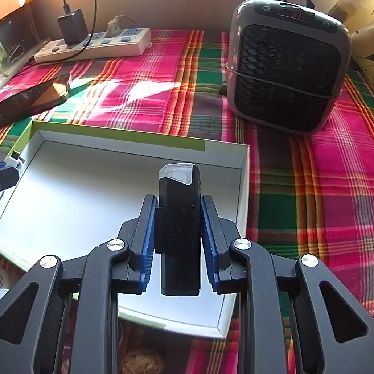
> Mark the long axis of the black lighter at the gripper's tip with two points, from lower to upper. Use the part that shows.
(182, 296) and (176, 163)
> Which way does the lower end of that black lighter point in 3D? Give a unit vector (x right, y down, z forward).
[0.05, 1.00, -0.08]
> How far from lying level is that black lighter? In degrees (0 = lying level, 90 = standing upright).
24 degrees
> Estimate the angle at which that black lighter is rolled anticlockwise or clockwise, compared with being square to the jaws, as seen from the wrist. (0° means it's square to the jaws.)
3 degrees anticlockwise
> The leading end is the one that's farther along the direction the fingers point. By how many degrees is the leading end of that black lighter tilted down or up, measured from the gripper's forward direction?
60 degrees up
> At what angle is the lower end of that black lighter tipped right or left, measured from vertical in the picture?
3 degrees right
